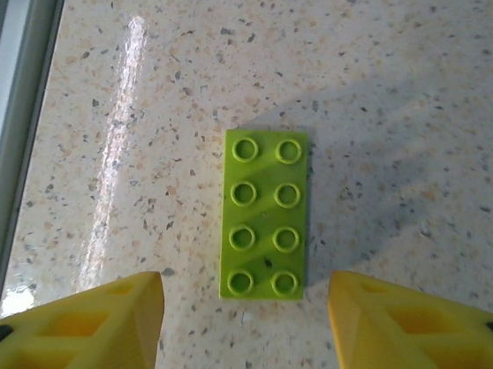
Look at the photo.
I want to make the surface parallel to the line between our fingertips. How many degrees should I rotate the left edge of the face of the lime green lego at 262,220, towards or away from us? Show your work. Normal (right, down, forward): [0.05, 0.06, -1.00]
Line between the fingertips: [1.00, -0.01, 0.01]
Result: Turn it away from us by 3°
